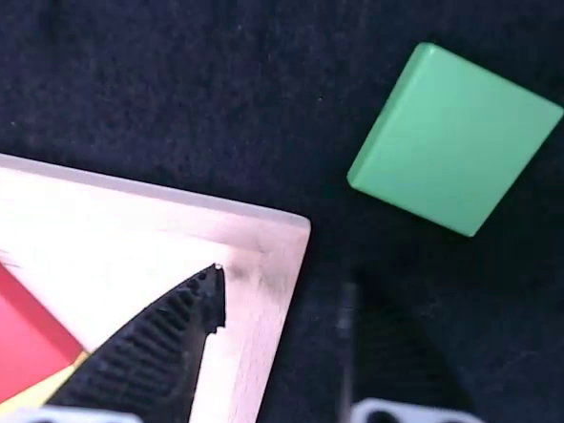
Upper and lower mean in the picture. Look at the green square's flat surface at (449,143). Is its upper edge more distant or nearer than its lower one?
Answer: Nearer.
